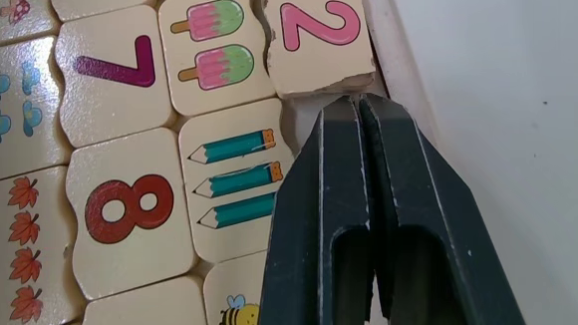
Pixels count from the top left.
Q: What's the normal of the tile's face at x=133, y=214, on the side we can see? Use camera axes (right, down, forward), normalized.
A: (-0.07, -0.09, -0.99)
